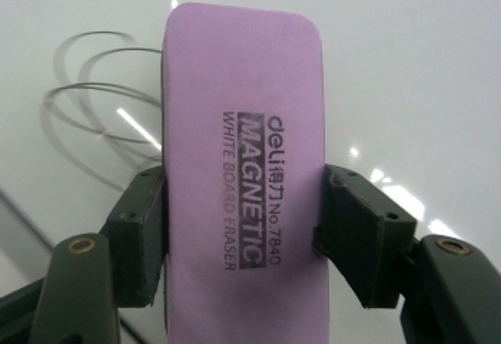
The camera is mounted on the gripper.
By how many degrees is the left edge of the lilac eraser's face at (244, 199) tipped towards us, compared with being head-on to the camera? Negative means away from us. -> 13
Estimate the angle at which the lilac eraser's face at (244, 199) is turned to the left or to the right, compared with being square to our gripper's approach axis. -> Right by 7 degrees
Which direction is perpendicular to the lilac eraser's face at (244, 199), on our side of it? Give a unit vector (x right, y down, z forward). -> [0.24, 0.04, -0.97]
